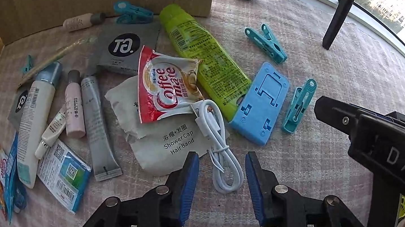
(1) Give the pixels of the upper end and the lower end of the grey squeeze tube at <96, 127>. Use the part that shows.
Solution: <89, 76> and <110, 178>
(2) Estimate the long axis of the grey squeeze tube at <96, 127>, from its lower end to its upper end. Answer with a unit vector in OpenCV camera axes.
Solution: (-0.34, -0.93, 0.17)
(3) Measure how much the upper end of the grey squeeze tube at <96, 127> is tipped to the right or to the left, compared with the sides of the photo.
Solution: 12 degrees left
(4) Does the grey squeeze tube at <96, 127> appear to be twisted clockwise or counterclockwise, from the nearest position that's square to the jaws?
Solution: CCW
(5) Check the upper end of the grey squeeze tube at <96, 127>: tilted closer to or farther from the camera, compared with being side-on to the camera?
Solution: farther
